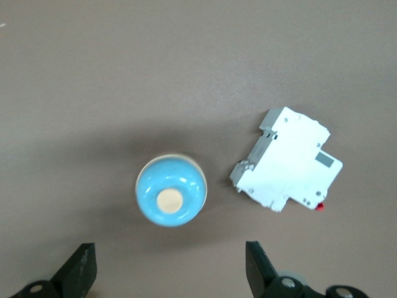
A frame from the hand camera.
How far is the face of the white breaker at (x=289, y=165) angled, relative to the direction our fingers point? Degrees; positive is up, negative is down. -1
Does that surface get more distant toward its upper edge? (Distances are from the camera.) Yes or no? No
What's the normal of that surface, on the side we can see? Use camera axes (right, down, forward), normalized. (0.05, 0.11, -0.99)
